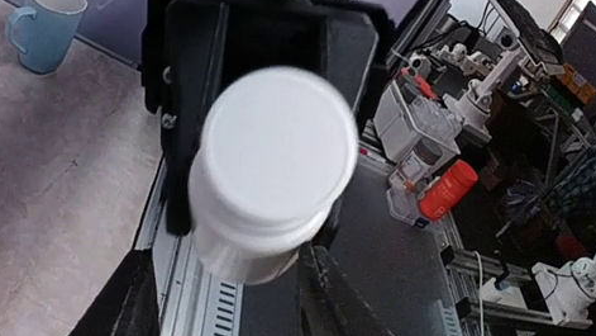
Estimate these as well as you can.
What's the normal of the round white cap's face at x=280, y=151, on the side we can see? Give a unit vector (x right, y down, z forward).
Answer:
(0.17, -0.12, -0.98)
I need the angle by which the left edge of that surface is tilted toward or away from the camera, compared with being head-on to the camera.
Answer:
Toward the camera by 8 degrees
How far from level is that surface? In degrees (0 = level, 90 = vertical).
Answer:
46 degrees
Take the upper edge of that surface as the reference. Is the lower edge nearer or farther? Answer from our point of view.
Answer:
Nearer
